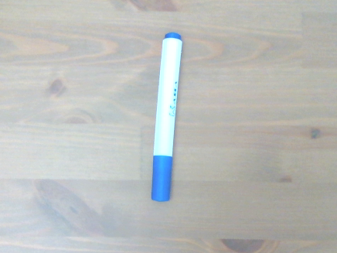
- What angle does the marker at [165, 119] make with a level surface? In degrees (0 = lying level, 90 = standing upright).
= 1°
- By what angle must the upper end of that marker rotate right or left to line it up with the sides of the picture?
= turn it left by 4°
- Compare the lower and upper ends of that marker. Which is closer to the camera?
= the lower end
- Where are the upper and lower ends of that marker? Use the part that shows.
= [172, 32] and [159, 201]
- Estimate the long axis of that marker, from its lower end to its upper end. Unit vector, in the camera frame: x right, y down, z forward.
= [0.07, -0.99, 0.15]
